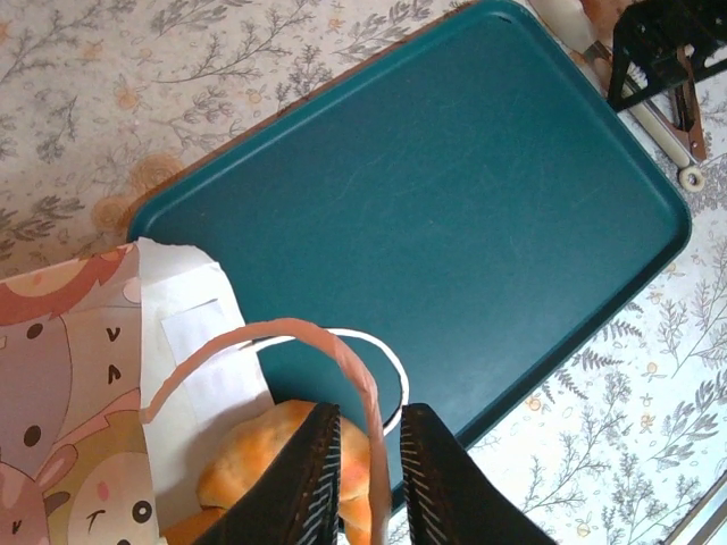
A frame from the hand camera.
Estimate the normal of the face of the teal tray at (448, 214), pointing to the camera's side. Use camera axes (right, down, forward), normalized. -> [0.14, -0.18, -0.97]
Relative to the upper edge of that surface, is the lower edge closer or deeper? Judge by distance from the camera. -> closer
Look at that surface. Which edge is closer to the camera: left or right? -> the left edge
